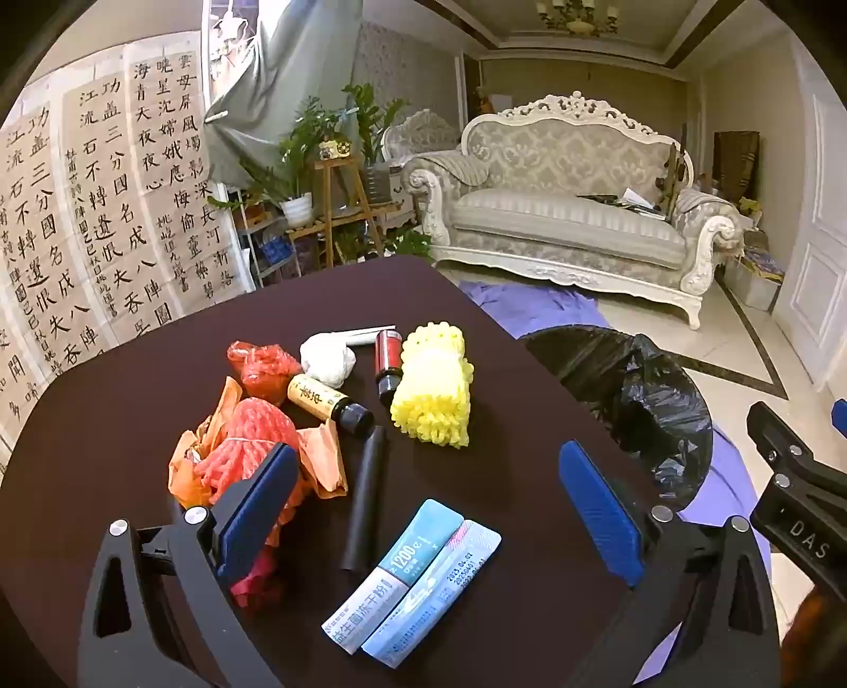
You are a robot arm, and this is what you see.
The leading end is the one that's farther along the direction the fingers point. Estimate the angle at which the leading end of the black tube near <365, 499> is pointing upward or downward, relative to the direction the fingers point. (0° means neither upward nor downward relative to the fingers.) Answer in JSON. {"direction": "up", "degrees": 24}
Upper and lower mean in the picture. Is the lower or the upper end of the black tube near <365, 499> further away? Upper
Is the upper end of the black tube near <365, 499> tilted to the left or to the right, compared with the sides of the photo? Right
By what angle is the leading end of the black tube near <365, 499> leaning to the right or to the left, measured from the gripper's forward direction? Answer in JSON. {"direction": "right", "degrees": 2}
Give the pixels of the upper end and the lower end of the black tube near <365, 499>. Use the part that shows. <377, 425> and <355, 572>
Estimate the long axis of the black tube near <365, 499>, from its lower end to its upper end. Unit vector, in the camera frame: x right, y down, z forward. x=0.04, y=-0.60, z=0.80
